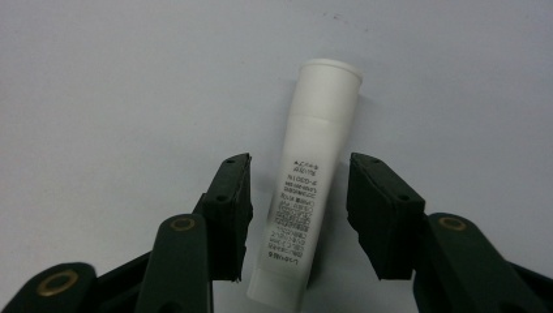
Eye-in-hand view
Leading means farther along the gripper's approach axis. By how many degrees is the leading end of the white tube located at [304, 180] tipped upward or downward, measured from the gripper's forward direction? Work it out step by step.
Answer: Ends: upper [333, 60]; lower [274, 305]
Axis, lower to upper (right, down, forward): [0.24, -0.97, 0.04]
Fingers: [-0.01, -0.31, 0.95]
Result: Upward by 70°.
